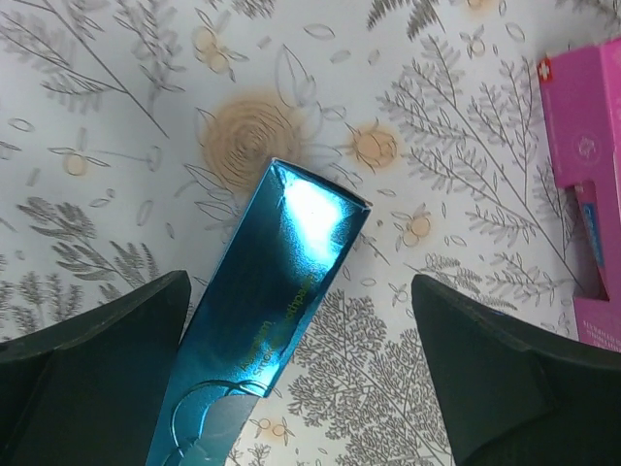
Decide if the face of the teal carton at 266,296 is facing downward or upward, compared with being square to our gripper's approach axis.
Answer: Up
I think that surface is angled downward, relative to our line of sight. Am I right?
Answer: Yes
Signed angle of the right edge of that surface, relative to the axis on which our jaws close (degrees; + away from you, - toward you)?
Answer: 1
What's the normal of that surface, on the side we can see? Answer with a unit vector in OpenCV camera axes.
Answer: x=0.04, y=0.17, z=-0.98
